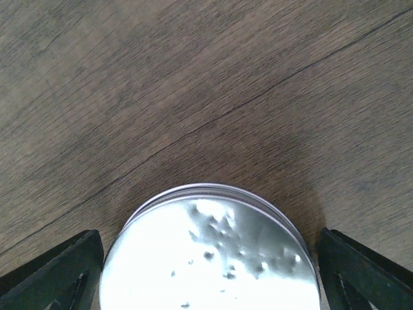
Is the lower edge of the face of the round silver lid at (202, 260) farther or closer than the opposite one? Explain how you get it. Normal (right, down, forward): x=-0.05, y=0.09, z=-0.99
Result: farther
